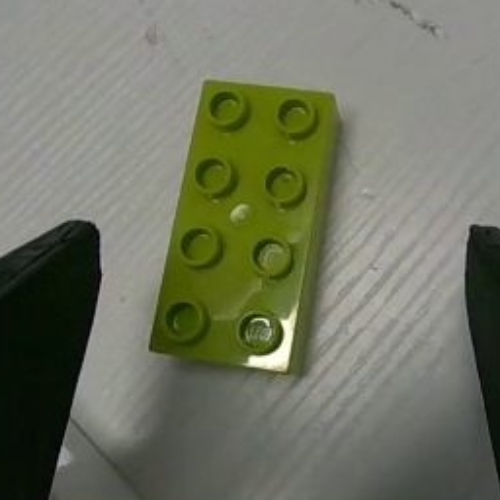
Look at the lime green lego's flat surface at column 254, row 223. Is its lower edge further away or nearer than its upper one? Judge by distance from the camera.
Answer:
Nearer.
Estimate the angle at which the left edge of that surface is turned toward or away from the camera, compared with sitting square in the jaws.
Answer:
Away from the camera by 5 degrees.
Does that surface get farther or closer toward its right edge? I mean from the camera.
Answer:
Closer.
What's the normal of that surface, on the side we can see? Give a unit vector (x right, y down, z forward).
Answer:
x=-0.17, y=-0.16, z=-0.97
